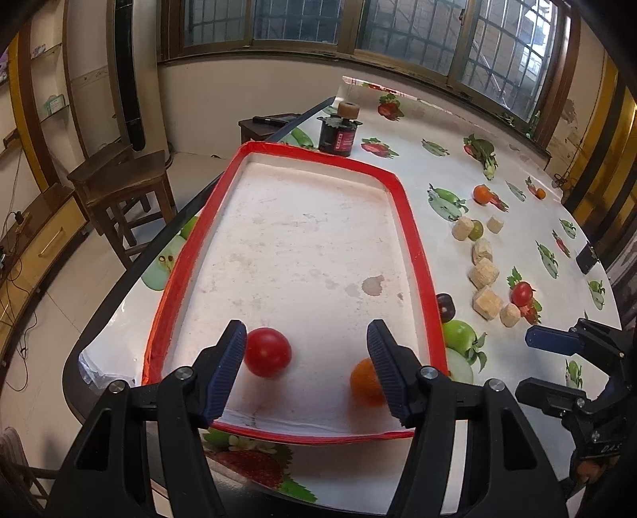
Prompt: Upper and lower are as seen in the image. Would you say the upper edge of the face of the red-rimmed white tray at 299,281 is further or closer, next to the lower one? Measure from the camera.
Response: Further

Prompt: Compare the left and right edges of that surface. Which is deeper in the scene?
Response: Right

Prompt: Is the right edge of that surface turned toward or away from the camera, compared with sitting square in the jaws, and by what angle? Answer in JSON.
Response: {"direction": "away", "degrees": 9}

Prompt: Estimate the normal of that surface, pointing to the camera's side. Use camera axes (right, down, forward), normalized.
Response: (0.21, -0.60, -0.77)

